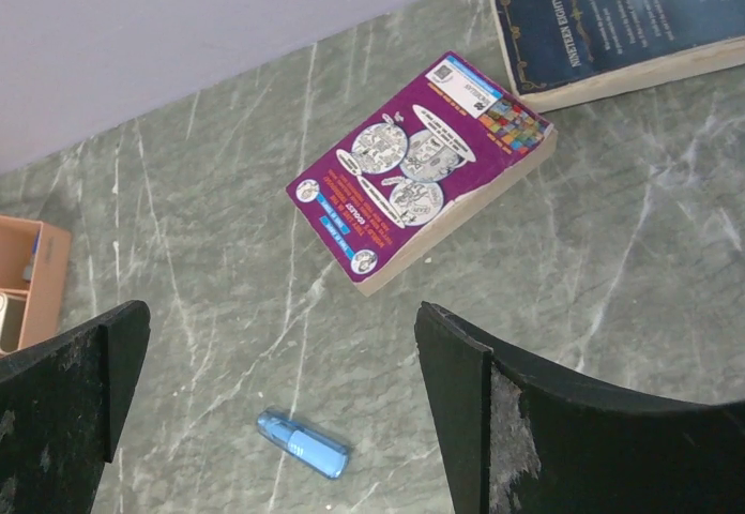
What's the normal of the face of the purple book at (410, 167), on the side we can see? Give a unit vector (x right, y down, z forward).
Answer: (-0.26, -0.30, -0.92)
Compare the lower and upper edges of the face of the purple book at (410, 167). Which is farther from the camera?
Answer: the upper edge
